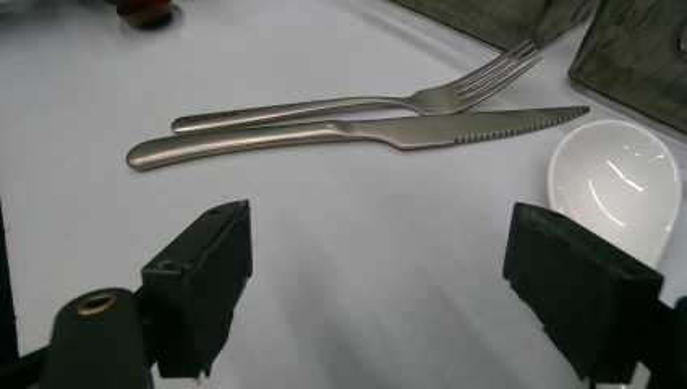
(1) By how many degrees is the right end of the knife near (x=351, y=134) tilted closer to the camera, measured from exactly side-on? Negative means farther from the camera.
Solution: 5
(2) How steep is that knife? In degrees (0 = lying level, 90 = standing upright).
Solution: 0 degrees
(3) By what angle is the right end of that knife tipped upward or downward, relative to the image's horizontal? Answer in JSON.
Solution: {"direction": "up", "degrees": 3}
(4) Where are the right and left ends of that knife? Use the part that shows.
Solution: (x=588, y=120) and (x=124, y=148)
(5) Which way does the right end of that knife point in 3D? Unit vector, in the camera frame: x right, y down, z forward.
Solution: x=1.00, y=-0.05, z=-0.09
